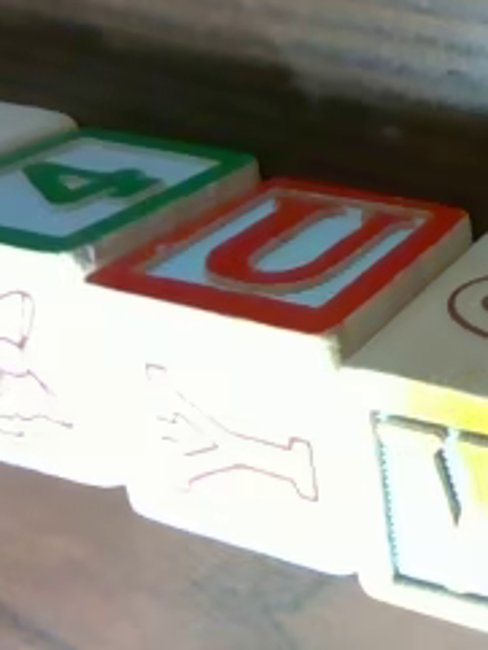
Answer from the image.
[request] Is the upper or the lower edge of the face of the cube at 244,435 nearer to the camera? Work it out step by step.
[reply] Normal (right, down, forward): [-0.60, 0.49, -0.63]
Result: upper
